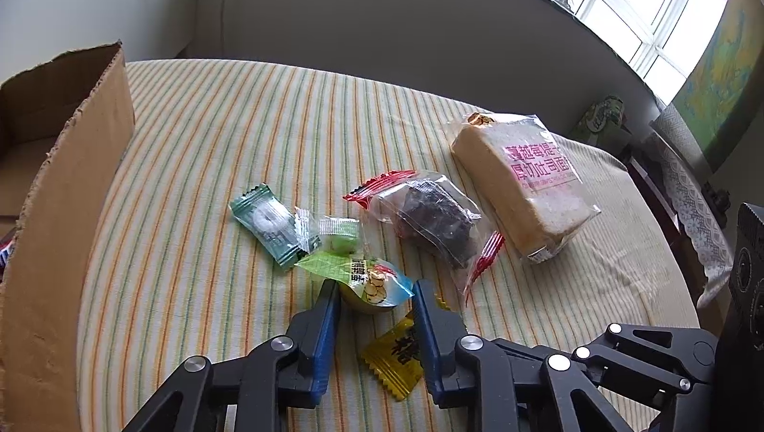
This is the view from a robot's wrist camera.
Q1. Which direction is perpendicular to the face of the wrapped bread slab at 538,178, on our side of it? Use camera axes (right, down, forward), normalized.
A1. [0.17, -0.48, -0.86]

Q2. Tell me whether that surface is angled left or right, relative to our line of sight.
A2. right

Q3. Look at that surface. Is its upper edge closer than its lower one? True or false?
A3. false

